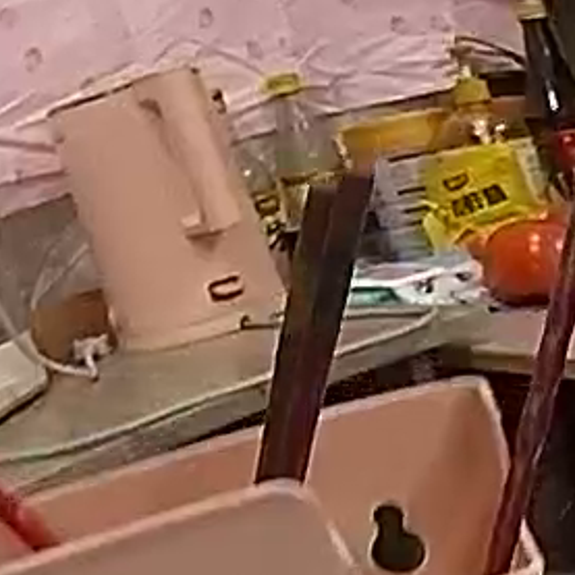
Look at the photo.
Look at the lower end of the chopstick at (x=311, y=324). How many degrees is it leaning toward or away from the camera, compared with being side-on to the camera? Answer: 10 deg away
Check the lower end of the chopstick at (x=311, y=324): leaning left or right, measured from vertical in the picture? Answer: left
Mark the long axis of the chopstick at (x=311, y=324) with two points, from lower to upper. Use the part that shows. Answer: (x=280, y=484) and (x=343, y=167)
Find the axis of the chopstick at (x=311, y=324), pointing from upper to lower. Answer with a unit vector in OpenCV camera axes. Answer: x=-0.17, y=0.97, z=0.15
